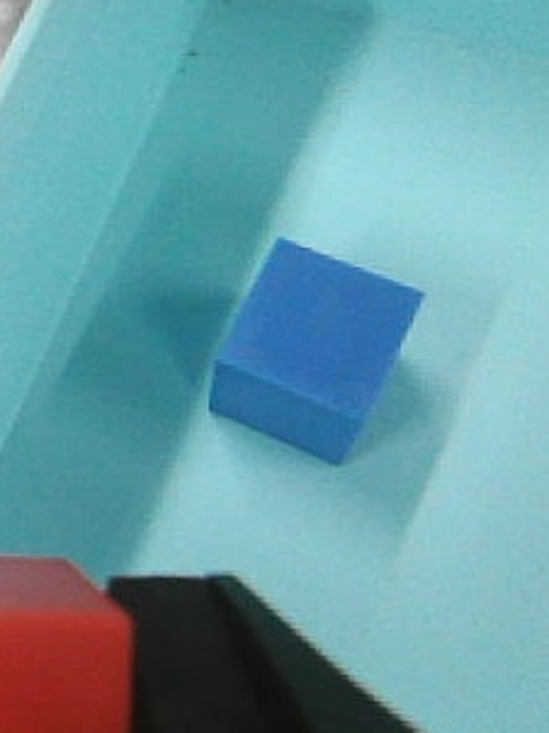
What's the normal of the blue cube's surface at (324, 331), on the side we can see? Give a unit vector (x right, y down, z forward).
[0.07, -0.40, -0.91]
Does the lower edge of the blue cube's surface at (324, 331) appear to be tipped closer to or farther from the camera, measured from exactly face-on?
Closer to the camera.
